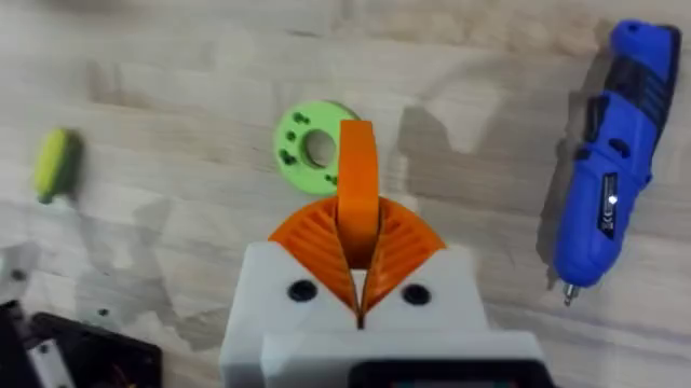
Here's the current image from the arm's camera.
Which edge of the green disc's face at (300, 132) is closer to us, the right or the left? Right.
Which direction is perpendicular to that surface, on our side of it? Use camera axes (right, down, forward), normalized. x=-0.26, y=0.20, z=-0.95
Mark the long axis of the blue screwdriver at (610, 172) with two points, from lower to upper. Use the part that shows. (567, 305) and (659, 20)
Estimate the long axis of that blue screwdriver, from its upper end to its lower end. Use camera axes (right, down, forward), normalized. x=-0.20, y=0.96, z=0.19
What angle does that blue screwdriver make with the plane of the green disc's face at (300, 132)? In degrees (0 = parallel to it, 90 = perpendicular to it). 4°.
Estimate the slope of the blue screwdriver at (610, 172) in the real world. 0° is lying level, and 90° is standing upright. 4°.
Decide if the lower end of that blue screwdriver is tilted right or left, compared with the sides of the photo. Left.
